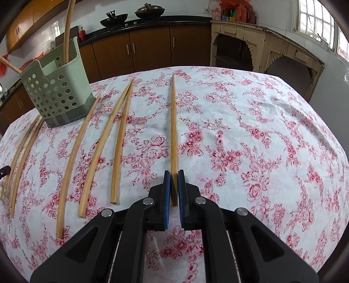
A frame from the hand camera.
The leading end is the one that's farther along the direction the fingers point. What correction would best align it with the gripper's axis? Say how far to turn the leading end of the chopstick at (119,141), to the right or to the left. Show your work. Ends: upper (133,80); lower (114,203)
Axis, lower to upper (right, down, forward): (-0.13, -0.77, 0.62)
Fingers: (0.00, -0.26, 0.97)
Result: Turn it right by 9°.
